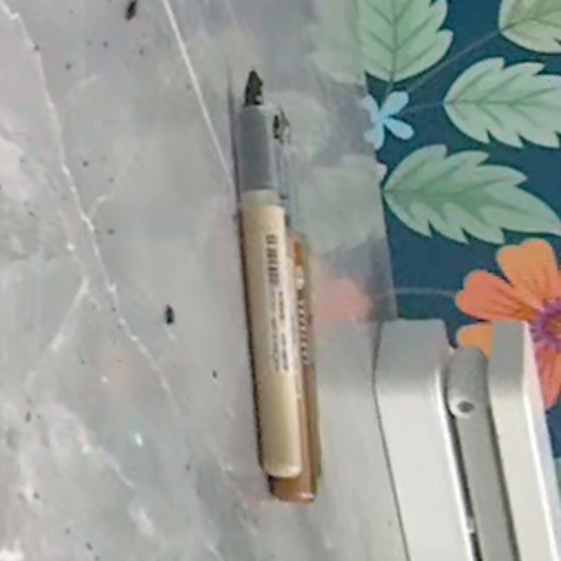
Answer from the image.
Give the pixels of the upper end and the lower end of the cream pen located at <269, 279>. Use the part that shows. <249, 74> and <289, 492>
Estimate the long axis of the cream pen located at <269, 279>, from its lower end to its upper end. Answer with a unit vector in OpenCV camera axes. (-0.06, -0.98, 0.18)
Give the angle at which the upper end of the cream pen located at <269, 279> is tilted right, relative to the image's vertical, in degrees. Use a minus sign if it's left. -6
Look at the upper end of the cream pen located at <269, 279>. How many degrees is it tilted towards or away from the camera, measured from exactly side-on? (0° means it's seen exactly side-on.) 11° away
